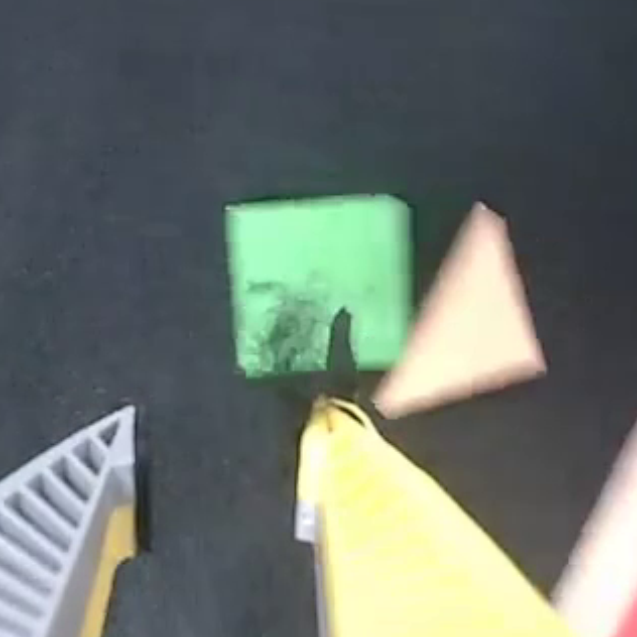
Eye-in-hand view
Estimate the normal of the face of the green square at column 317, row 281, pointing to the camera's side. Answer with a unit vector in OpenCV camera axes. [0.09, 0.11, -0.99]
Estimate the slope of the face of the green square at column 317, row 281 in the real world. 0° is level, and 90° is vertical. 1°
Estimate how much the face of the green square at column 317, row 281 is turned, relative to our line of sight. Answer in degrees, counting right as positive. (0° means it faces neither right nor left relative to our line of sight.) 5
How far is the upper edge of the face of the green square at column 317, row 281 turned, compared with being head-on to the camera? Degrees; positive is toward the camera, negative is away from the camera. 4
